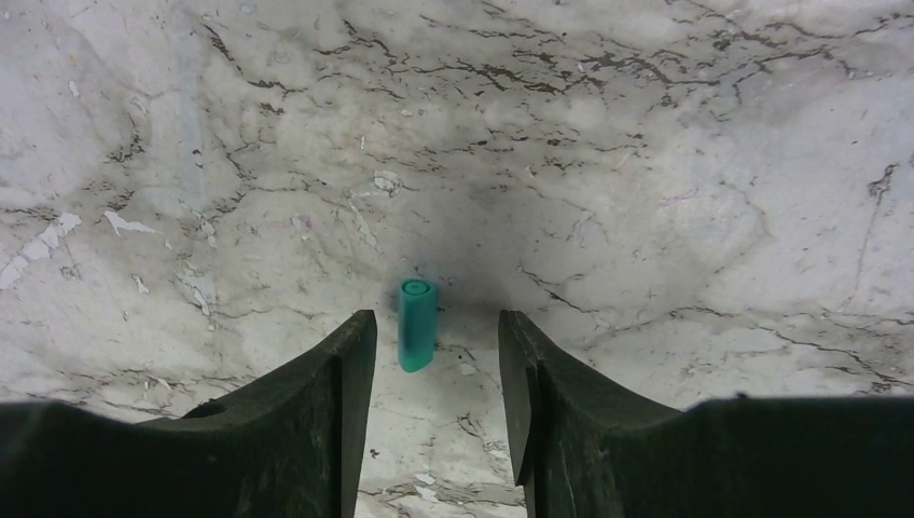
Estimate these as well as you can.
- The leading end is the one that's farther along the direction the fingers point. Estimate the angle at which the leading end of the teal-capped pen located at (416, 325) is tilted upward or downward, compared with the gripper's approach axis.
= up by 64 degrees
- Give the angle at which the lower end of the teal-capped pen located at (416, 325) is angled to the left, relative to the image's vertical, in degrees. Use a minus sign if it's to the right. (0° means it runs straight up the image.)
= 4
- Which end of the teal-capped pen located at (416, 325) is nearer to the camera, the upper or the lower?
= upper
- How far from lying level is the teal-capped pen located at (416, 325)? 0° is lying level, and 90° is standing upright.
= 5 degrees
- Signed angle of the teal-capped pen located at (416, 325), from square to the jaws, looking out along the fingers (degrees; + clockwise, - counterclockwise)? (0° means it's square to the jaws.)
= 7
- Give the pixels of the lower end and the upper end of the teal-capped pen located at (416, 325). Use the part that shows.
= (413, 372) and (420, 279)
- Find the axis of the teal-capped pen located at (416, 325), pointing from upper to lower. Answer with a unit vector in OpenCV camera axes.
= (-0.10, 0.91, 0.40)
